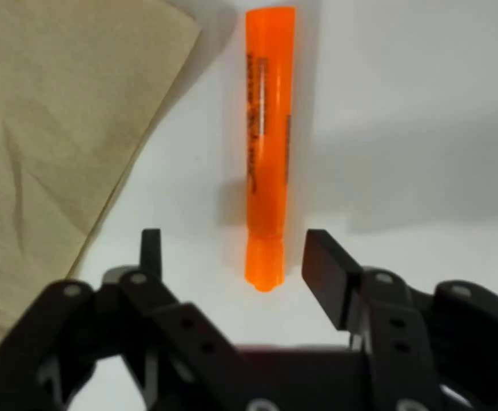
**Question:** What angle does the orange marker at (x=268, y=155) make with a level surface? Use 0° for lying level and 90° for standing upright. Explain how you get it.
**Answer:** Ends: upper (x=273, y=7); lower (x=264, y=291)
Axis, lower to upper (right, down, forward): [0.01, -0.93, -0.37]
Up: [0.15, 0.33, -0.93]
Result: 2 deg.

